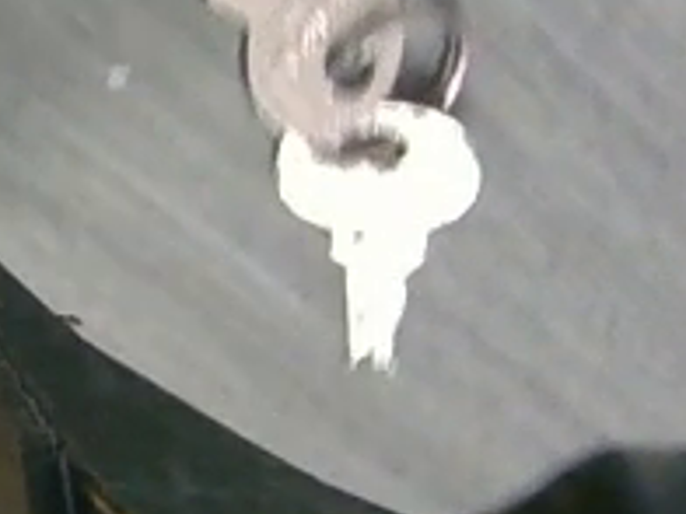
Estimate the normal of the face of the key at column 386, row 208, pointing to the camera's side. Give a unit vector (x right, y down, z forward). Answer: x=0.23, y=0.71, z=-0.66
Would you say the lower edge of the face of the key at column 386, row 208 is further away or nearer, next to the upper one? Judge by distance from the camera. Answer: Further away
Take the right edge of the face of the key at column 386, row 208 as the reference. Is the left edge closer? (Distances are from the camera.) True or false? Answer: True
